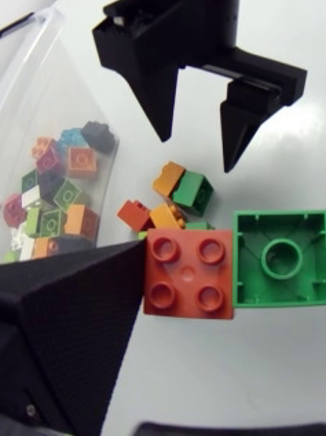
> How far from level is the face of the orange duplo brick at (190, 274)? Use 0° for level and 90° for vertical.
14°
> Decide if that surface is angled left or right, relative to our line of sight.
left
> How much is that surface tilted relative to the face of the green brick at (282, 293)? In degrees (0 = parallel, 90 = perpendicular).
7°
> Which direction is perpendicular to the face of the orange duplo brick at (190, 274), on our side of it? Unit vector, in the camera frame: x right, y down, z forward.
(-0.34, -0.07, -0.94)
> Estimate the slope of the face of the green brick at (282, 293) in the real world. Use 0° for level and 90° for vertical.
12°
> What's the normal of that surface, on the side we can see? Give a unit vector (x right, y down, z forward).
(-0.27, -0.17, -0.95)
